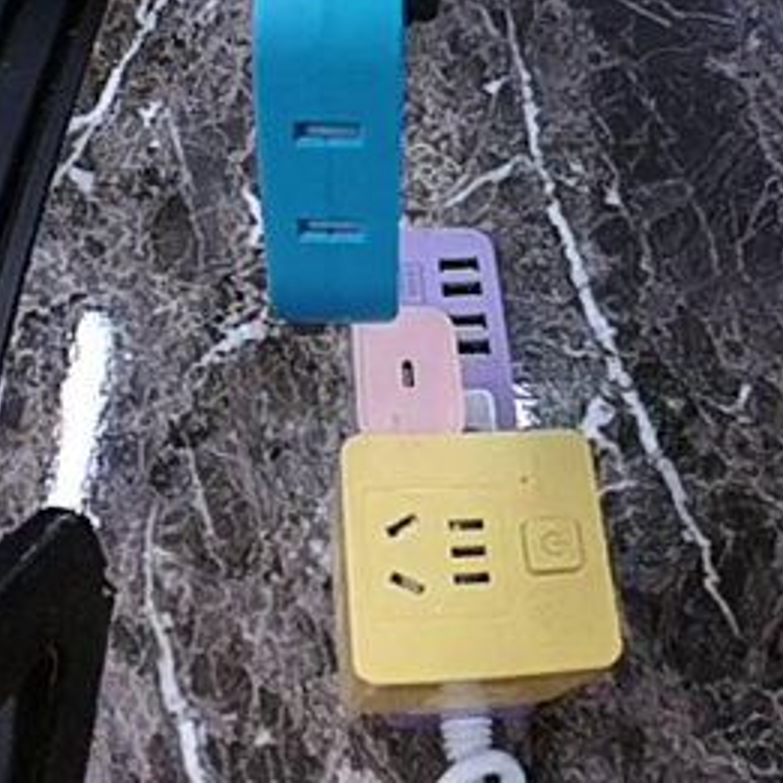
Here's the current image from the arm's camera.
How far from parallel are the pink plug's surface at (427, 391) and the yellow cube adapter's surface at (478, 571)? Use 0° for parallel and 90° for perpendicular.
7°
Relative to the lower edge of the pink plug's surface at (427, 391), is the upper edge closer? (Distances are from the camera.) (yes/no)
No
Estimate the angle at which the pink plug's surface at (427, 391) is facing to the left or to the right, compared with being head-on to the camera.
0°
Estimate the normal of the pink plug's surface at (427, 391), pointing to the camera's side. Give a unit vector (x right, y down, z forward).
[-0.02, -0.47, -0.88]
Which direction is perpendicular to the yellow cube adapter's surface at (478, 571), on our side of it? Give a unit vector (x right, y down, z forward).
[0.08, -0.42, -0.90]
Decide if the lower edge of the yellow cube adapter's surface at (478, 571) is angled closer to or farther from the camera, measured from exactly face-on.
Closer
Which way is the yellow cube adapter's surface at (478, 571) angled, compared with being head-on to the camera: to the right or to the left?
Right
